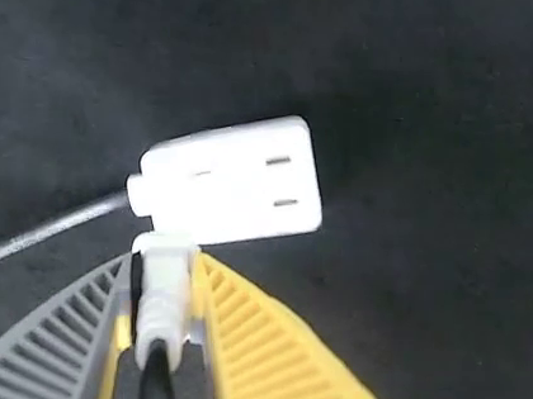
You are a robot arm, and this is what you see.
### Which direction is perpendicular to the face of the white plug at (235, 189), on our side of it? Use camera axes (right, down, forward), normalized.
[-0.09, 0.31, -0.95]

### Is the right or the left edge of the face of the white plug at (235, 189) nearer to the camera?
Right

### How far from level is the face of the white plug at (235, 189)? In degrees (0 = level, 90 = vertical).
7°

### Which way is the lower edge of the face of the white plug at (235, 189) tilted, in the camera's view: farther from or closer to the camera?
Farther

